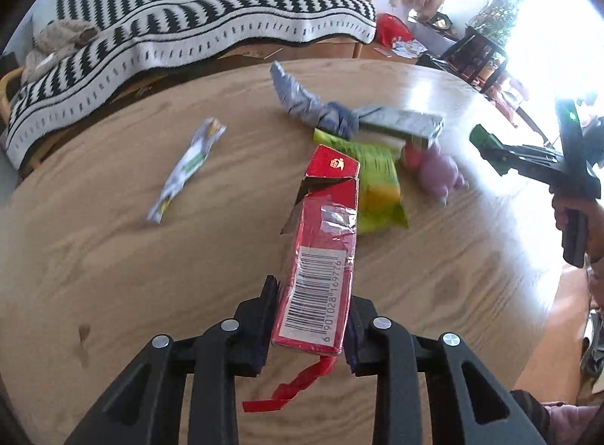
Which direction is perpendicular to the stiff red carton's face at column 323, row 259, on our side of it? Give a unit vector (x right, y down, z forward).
x=-0.07, y=-0.55, z=-0.83
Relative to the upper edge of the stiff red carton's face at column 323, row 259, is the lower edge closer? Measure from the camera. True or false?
true
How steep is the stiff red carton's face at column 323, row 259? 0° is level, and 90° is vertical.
13 degrees
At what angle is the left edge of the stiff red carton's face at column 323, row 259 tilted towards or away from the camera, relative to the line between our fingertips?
away from the camera by 5 degrees
